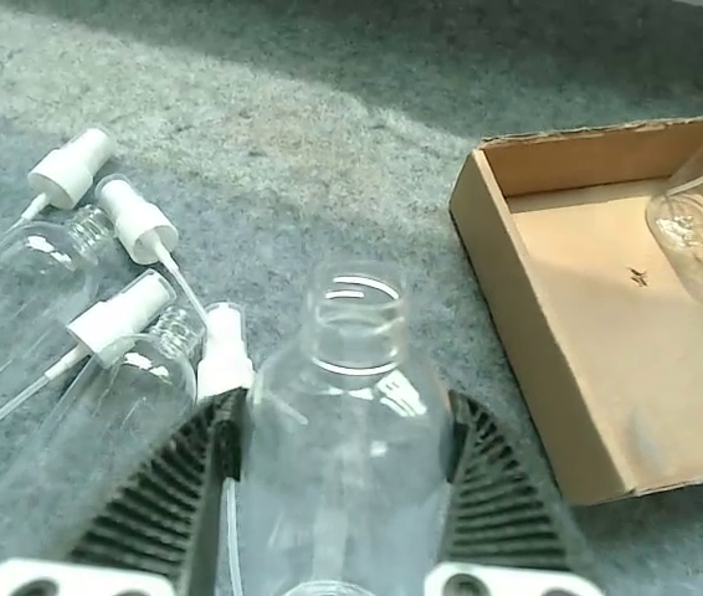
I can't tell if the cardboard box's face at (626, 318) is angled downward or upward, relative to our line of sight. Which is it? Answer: up
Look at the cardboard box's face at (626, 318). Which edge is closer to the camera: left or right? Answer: left
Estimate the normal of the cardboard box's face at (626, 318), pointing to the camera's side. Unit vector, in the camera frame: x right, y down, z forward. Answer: (0.15, -0.45, -0.88)
